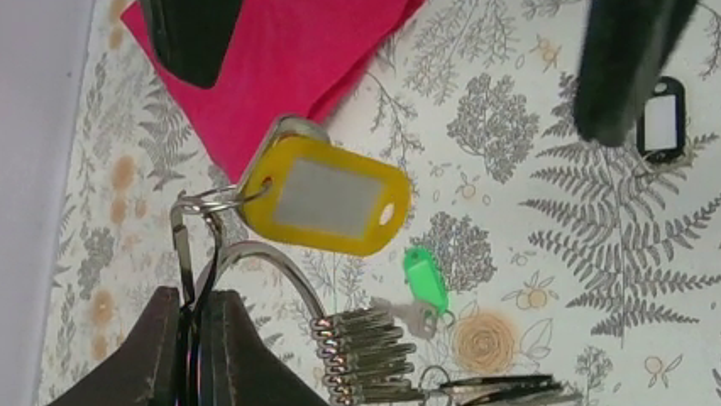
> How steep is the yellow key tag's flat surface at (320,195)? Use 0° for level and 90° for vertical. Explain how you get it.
Normal (right, down, forward): x=0.65, y=0.33, z=-0.68
Up: x=-0.55, y=-0.19, z=-0.81
Result: 82°
